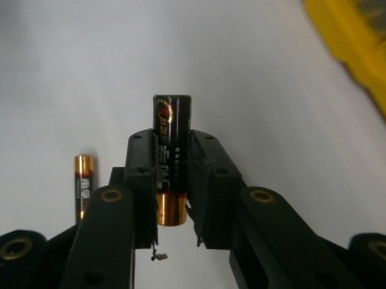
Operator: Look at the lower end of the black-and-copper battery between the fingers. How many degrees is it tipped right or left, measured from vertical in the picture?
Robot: Left by 1°.
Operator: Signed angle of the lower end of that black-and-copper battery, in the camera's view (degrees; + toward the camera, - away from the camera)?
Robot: -15
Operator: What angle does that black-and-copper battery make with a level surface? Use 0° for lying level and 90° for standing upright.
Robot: 20°.
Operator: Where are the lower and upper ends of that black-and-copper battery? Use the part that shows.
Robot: (171, 225) and (172, 95)
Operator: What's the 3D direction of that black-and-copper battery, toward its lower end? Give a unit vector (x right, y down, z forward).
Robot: (-0.02, 0.98, 0.18)
